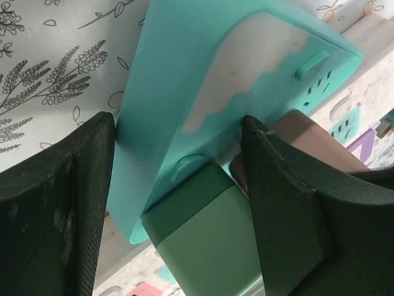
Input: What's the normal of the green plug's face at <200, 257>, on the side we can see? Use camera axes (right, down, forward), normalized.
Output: x=-0.22, y=-0.23, z=-0.95
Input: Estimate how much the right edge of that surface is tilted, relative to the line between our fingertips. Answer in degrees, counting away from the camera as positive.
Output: -15
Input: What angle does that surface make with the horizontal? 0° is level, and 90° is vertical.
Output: 76°.
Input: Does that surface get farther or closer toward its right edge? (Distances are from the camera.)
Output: Closer.
